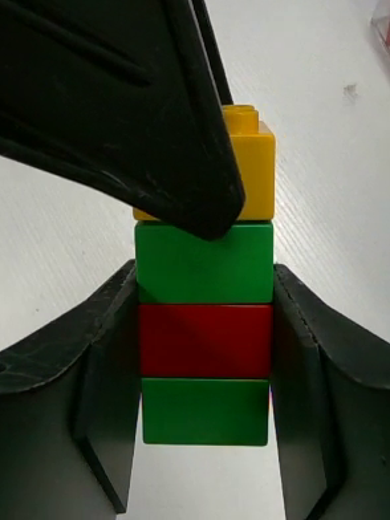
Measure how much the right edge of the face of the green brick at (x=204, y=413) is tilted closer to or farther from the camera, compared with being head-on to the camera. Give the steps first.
Normal (right, down, forward): [-0.03, 0.33, -0.94]
Result: 1° closer to the camera
